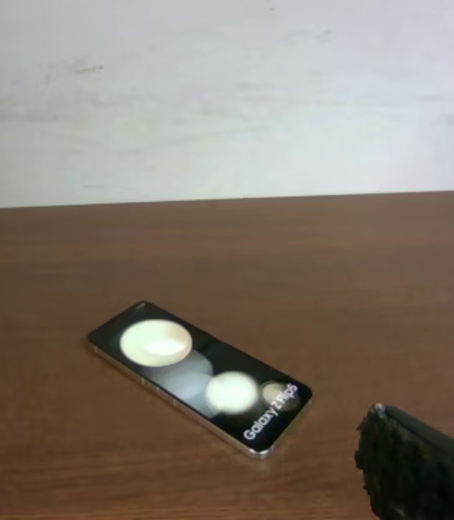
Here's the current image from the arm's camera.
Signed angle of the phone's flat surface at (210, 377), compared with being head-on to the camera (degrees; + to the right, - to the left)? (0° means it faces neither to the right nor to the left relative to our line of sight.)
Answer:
3
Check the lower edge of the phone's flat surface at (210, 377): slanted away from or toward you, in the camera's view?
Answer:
toward
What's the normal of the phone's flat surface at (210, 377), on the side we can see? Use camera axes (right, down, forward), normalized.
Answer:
(0.05, -0.86, -0.51)
